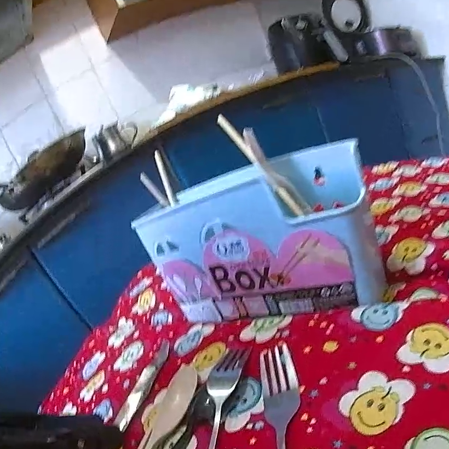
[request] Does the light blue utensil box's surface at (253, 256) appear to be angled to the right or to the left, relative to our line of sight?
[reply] left
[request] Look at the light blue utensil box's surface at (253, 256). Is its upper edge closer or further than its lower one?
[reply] closer
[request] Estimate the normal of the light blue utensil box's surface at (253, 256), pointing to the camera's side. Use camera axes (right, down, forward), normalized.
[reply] x=-0.44, y=0.42, z=-0.80
